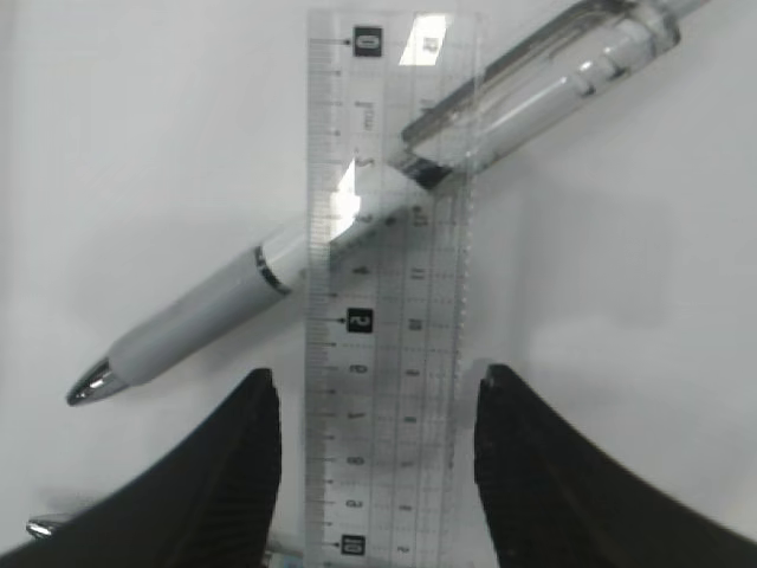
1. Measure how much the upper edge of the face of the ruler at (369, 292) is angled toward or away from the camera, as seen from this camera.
toward the camera by 15 deg
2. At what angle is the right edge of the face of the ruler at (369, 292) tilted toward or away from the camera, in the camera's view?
toward the camera by 3 deg
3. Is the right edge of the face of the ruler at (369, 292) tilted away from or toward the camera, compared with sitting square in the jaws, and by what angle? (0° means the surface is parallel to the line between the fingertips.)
toward the camera by 3 deg
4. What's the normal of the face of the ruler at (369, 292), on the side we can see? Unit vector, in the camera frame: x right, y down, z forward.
(-0.03, 0.24, -0.97)
